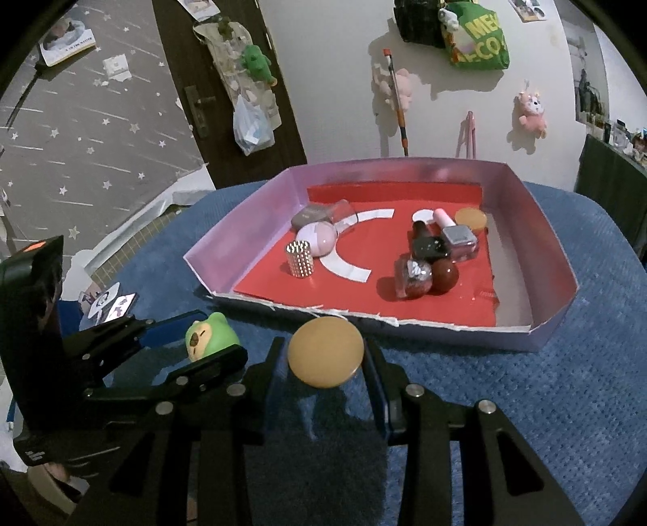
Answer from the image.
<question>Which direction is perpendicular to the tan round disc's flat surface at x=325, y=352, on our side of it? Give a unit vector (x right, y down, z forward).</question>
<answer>x=-0.18, y=-0.66, z=-0.73</answer>
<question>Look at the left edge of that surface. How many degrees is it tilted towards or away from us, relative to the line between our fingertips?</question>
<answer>11° away from us.</answer>
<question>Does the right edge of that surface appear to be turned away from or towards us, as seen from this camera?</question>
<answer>Towards us.</answer>
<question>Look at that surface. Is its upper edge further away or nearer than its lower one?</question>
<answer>Further away.</answer>
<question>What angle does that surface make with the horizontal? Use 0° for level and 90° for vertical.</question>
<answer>9°.</answer>
